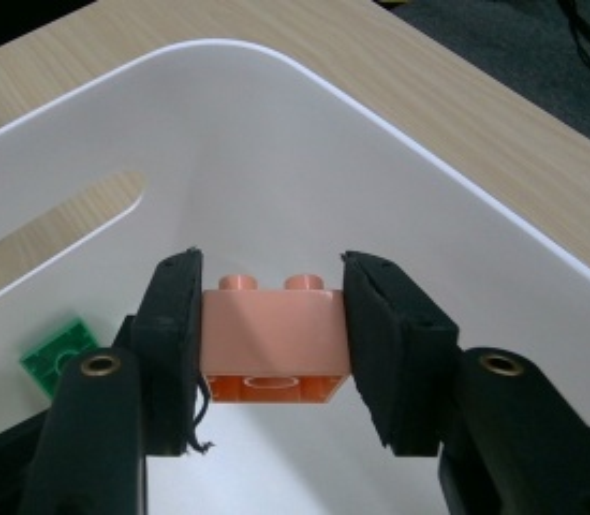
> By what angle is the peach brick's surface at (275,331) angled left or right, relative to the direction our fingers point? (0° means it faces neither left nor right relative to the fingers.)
Right by 1 degree
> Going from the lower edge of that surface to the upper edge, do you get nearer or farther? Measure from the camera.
Farther
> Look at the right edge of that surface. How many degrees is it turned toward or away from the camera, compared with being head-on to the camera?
Away by 7 degrees
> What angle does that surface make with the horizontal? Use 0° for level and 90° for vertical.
9 degrees
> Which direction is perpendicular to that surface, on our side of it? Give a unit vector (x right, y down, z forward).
x=0.15, y=-0.35, z=-0.93
